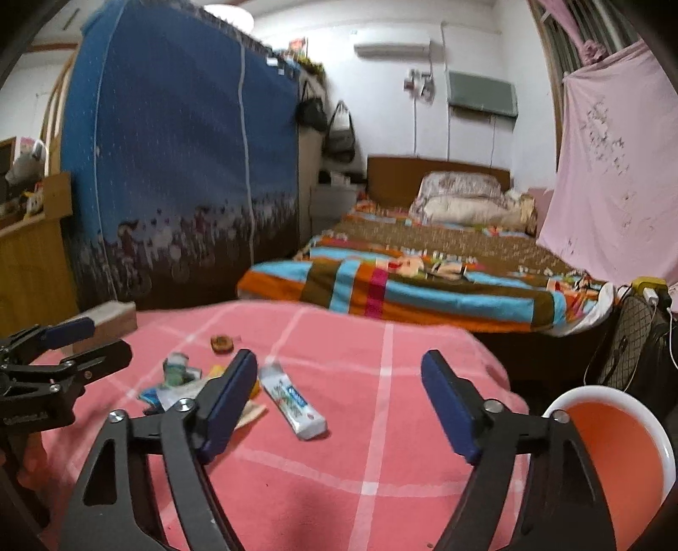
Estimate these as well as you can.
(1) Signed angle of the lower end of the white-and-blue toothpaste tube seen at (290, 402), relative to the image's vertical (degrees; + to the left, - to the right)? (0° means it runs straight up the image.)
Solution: -37
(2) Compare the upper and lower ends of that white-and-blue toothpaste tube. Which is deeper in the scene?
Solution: The upper end
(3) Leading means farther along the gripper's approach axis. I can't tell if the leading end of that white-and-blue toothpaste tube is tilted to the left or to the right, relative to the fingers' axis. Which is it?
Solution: To the left
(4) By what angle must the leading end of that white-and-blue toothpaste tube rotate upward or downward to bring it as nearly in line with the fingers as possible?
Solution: Turn it downward by 4°
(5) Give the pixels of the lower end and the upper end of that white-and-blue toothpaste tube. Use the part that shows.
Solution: (319, 438) and (263, 365)
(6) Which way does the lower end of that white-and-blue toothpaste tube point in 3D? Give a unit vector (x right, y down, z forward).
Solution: [0.57, 0.25, -0.78]
